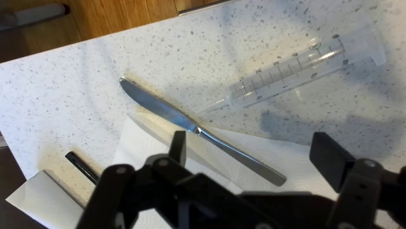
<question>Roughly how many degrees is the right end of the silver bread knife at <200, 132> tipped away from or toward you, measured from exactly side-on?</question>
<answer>4° away from me</answer>
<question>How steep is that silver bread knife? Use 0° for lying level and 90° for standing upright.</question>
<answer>1°</answer>
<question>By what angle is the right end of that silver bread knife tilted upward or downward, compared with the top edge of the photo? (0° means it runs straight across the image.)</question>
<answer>31° downward</answer>
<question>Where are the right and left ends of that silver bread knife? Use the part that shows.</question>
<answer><284, 182> and <117, 82></answer>
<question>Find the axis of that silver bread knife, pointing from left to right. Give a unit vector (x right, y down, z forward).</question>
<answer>x=0.86, y=0.52, z=0.02</answer>
